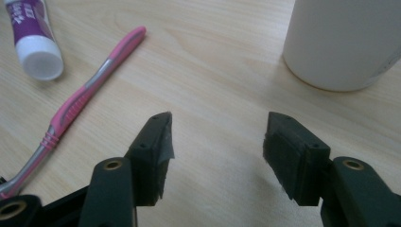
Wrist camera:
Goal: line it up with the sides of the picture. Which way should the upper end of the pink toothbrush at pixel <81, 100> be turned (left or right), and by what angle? Turn it 39 degrees left.
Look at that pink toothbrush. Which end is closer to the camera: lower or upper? The lower end.
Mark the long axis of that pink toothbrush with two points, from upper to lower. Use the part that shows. <142, 25> and <1, 198>
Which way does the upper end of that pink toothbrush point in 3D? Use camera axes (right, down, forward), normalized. (0.42, -0.82, 0.40)
